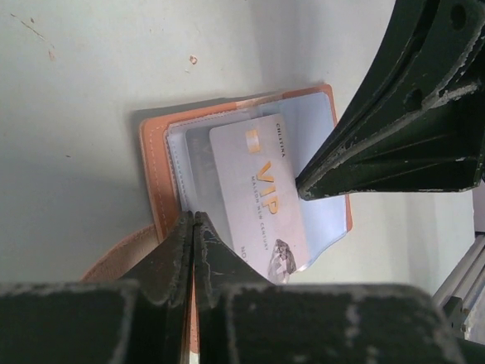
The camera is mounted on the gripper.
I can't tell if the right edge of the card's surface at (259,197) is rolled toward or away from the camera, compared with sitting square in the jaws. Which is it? away
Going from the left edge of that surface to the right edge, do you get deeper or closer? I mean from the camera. deeper
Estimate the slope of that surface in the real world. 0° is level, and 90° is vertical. 4 degrees
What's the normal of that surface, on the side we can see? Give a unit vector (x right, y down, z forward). [0.70, -0.04, -0.71]
